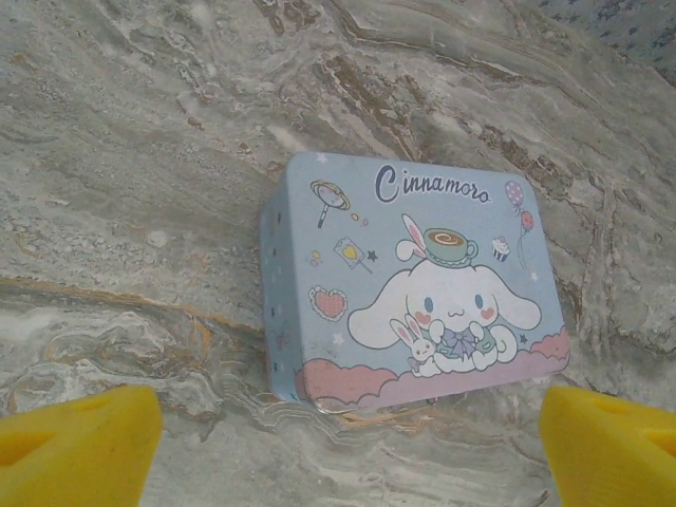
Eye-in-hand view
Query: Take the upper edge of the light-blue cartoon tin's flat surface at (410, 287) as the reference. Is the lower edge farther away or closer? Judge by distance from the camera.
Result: Closer
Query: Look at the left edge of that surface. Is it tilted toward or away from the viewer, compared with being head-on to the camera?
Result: Toward
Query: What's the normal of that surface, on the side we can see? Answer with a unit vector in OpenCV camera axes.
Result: [0.42, -0.24, -0.88]
